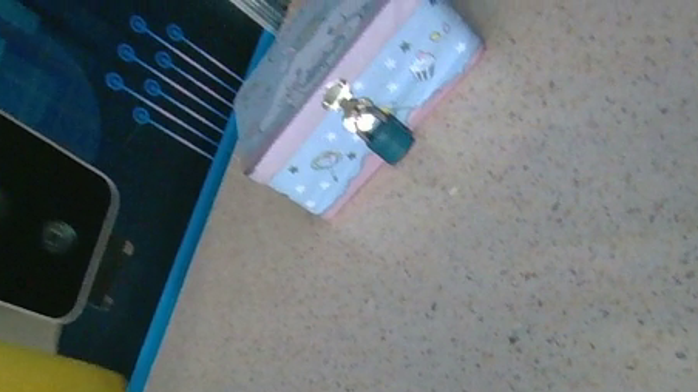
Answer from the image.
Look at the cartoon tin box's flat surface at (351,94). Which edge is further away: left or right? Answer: Right
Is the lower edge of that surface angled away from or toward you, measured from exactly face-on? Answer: Away
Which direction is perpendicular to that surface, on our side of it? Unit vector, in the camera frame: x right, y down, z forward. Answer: [0.22, 0.56, -0.80]
